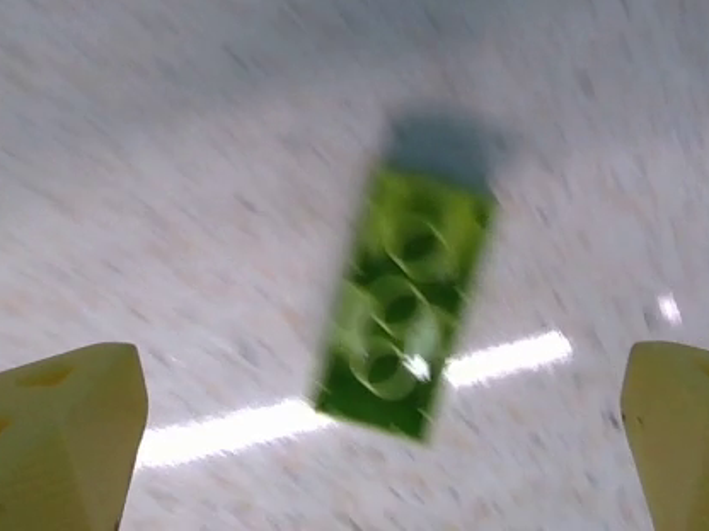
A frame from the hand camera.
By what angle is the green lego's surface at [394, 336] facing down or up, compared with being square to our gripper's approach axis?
Up by 21 degrees
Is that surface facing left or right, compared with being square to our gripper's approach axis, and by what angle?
Left by 8 degrees
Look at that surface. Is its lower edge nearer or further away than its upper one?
Further away
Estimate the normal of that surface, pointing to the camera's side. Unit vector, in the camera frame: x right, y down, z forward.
x=-0.17, y=0.28, z=-0.94
